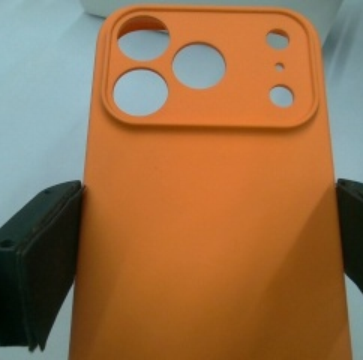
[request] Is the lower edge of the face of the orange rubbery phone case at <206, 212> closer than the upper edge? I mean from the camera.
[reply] yes
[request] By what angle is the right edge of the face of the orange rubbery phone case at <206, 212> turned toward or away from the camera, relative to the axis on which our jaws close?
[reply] 0°
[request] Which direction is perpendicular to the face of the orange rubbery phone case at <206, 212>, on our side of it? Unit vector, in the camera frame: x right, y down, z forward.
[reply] x=0.02, y=-0.25, z=-0.97
